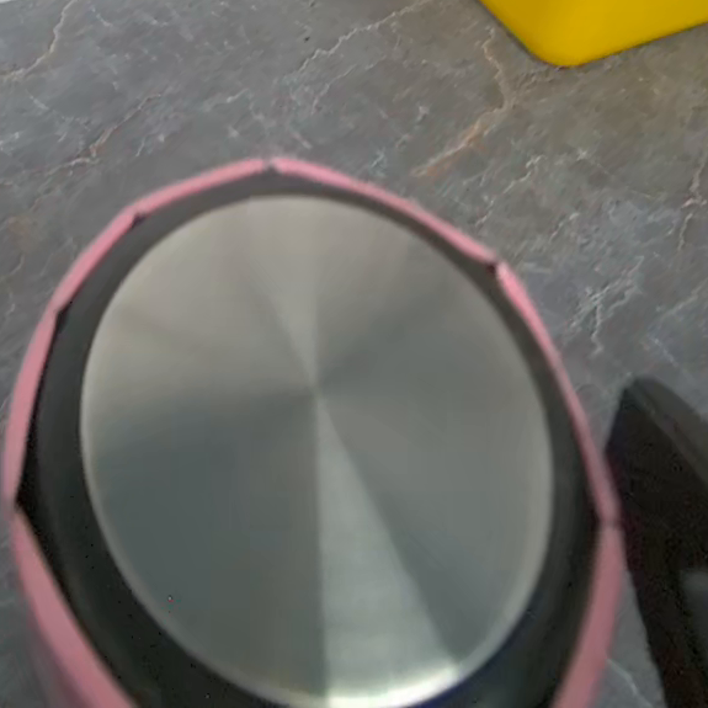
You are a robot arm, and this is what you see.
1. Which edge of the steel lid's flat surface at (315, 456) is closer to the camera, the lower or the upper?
lower
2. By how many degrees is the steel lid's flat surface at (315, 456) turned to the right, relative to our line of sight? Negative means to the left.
11
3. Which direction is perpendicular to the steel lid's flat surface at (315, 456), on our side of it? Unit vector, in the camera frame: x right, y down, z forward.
(0.20, -0.45, -0.87)
